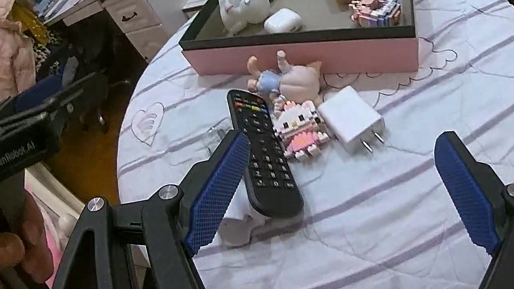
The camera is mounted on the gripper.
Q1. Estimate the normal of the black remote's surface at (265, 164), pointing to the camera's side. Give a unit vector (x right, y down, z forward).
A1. (0.36, -0.69, -0.63)

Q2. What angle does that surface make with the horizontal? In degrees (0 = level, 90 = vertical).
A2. 49 degrees

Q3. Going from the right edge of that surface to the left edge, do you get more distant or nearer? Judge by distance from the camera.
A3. Nearer

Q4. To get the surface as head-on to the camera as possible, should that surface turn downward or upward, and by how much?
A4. Turn it 44 degrees downward

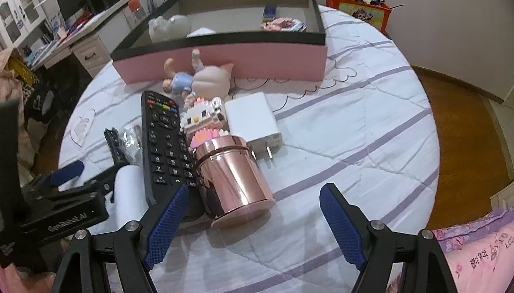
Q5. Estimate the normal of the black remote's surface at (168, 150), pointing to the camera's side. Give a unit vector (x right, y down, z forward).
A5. (0.55, -0.71, -0.45)

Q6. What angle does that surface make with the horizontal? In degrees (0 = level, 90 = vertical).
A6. 48 degrees

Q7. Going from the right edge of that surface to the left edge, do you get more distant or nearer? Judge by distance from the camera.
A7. Nearer

